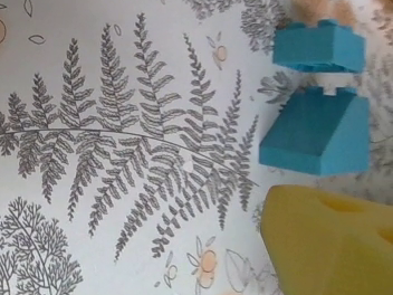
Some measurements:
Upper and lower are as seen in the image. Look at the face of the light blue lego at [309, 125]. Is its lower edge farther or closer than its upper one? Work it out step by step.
Normal (right, down, forward): [-0.38, -0.70, -0.61]
Result: Closer.
